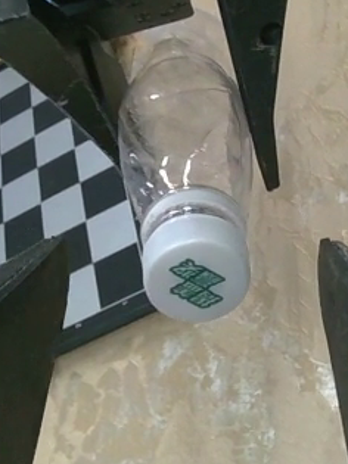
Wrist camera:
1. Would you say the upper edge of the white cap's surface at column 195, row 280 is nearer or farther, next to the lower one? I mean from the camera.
nearer
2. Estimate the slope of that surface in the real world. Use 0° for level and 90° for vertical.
65 degrees
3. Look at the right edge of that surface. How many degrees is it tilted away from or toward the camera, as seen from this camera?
away by 4 degrees
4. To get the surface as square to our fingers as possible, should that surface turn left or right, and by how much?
turn it left by 5 degrees
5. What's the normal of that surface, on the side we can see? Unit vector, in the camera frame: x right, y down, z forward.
[0.02, 0.56, -0.83]
